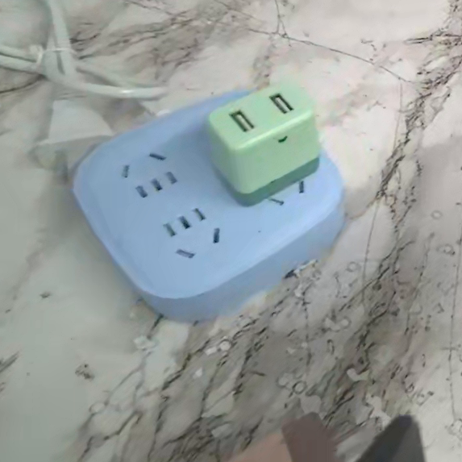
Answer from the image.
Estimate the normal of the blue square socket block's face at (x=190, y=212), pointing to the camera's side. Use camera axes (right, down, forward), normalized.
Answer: x=-0.19, y=-0.49, z=-0.85
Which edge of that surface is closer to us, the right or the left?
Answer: right
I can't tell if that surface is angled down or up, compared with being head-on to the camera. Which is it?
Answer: up
